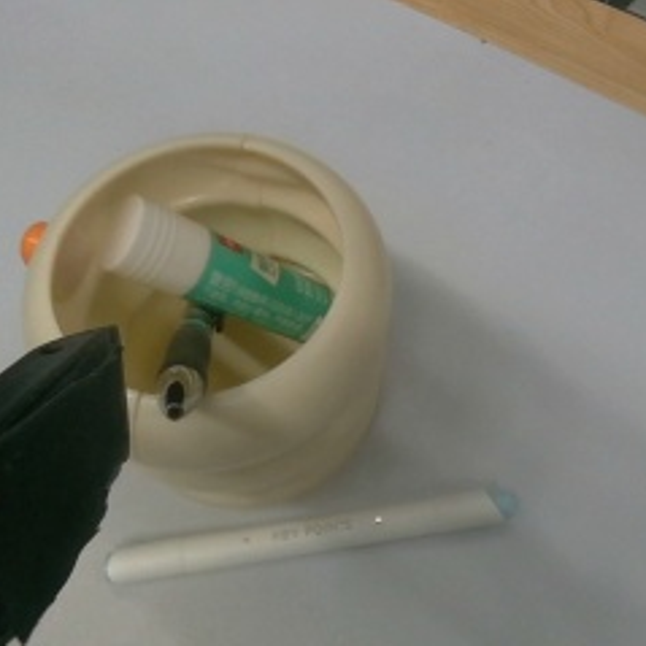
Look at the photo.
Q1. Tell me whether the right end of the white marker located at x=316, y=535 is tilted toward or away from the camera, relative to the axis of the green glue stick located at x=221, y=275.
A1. toward

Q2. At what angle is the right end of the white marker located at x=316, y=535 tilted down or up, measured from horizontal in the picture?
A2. up by 9 degrees

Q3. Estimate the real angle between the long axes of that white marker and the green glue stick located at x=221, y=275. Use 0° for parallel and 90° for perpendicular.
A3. 47 degrees

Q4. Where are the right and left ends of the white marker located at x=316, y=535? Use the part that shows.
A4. x=516, y=504 and x=106, y=567

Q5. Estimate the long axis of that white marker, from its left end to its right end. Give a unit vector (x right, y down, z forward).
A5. [0.99, -0.14, 0.02]

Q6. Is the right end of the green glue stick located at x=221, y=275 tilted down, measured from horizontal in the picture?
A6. yes

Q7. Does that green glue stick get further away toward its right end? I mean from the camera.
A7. yes

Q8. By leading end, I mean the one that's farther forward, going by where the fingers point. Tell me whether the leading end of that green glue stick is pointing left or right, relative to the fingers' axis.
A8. right

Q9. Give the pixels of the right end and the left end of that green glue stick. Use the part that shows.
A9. x=323, y=319 and x=111, y=228

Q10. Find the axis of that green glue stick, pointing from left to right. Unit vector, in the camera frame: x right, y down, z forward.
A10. [0.72, 0.31, 0.62]

